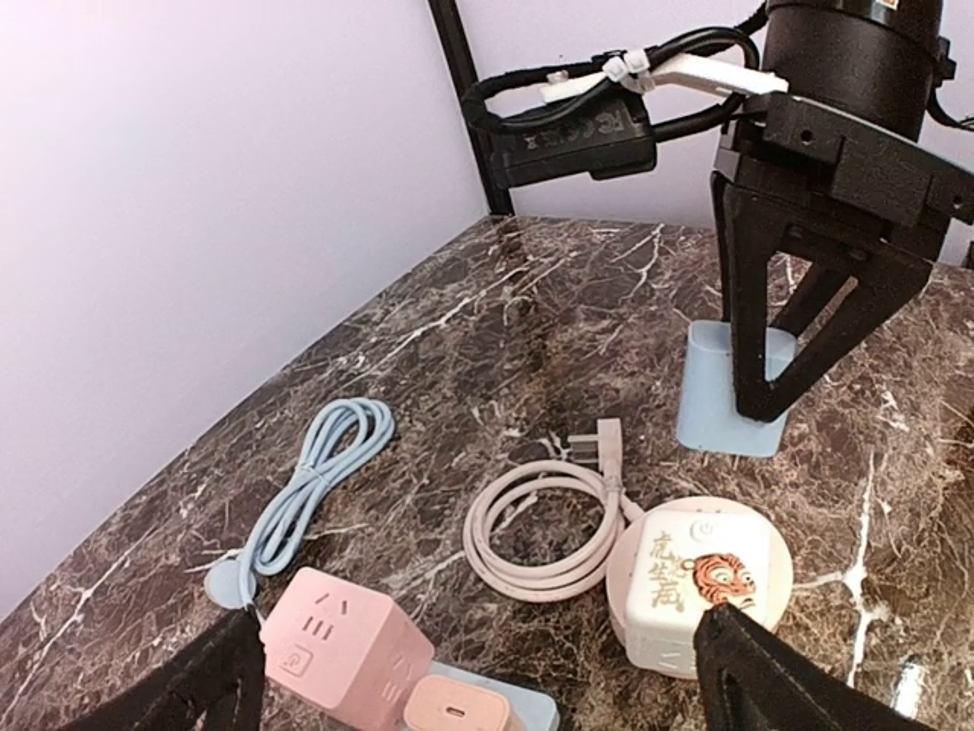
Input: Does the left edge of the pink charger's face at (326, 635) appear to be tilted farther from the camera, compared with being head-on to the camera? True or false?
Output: true
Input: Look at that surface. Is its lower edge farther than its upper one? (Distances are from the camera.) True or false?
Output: false
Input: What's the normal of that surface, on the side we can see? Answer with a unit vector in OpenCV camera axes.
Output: (-0.23, -0.78, -0.58)
